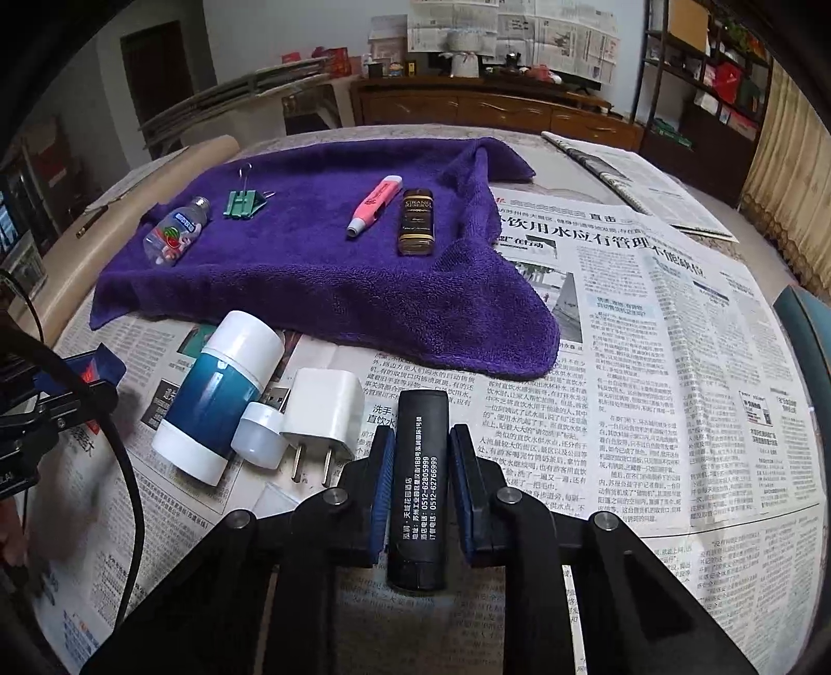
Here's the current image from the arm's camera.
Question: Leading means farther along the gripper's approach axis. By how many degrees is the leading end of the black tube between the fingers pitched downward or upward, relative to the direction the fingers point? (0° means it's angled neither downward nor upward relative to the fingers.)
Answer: 40° up

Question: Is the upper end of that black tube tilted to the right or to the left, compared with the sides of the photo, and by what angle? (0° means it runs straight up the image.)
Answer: 3° right

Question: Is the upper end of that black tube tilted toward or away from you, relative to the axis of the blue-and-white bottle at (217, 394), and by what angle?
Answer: 5° away

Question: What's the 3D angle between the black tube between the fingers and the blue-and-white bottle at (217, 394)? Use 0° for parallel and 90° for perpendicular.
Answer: 16°

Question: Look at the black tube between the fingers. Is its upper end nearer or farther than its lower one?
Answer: farther

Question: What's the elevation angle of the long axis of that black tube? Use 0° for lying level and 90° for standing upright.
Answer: 0°

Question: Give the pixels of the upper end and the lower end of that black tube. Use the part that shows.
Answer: (424, 389) and (414, 594)

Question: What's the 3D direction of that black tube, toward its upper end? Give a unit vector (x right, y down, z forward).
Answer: (0.05, -0.79, 0.61)

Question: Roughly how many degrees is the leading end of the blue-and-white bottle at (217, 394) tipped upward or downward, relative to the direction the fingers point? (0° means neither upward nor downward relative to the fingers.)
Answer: 46° up

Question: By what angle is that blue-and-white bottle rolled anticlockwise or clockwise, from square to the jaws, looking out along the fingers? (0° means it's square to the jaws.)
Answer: 24° clockwise

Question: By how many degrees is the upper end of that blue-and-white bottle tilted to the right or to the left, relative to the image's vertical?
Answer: 27° right

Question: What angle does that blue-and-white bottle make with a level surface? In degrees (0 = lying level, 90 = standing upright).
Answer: 4°

